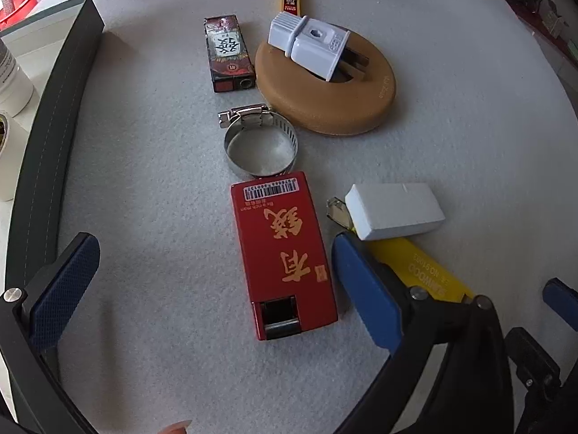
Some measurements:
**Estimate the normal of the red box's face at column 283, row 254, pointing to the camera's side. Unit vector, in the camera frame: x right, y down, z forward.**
(0.14, -0.25, -0.96)

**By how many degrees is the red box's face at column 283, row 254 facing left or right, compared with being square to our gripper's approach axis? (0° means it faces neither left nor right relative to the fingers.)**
left by 10°

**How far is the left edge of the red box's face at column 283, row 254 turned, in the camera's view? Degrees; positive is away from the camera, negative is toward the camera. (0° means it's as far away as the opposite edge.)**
-7

